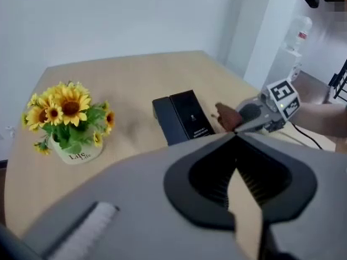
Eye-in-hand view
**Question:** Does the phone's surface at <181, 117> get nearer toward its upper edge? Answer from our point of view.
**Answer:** No

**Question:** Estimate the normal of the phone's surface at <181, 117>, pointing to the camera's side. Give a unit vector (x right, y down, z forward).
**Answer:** (0.06, -0.21, -0.97)

